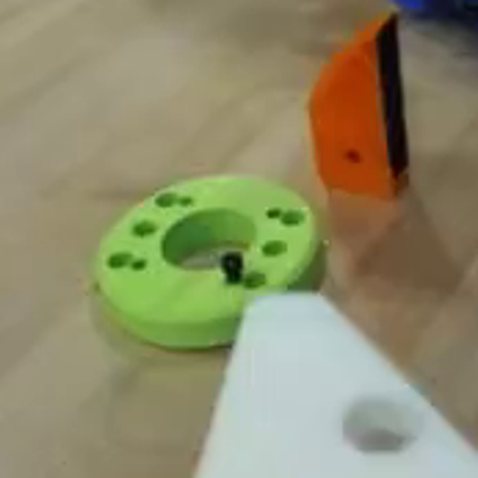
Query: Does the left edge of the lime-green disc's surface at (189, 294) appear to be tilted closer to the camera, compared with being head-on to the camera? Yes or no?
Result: No.
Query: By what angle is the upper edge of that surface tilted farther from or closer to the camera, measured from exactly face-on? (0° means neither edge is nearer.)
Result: Farther by 46°.
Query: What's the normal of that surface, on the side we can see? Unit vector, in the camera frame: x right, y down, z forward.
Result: (-0.19, -0.74, -0.65)
